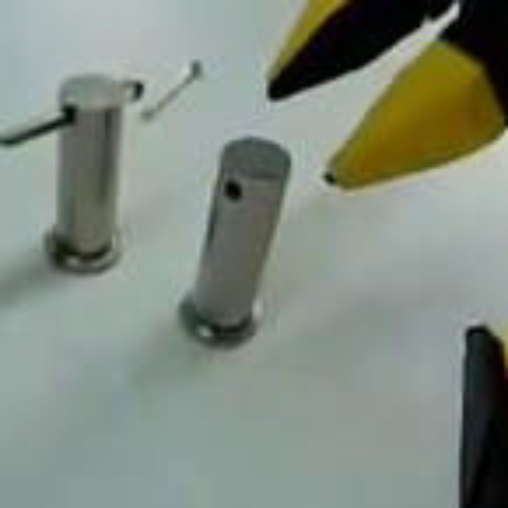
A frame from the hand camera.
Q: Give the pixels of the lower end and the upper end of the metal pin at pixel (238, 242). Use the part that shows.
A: (215, 345) and (258, 138)
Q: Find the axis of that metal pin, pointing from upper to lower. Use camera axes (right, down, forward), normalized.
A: (-0.15, 0.70, 0.70)
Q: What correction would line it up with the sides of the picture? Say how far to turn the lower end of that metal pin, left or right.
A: Turn it right by 12 degrees
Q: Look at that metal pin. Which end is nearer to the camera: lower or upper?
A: Upper
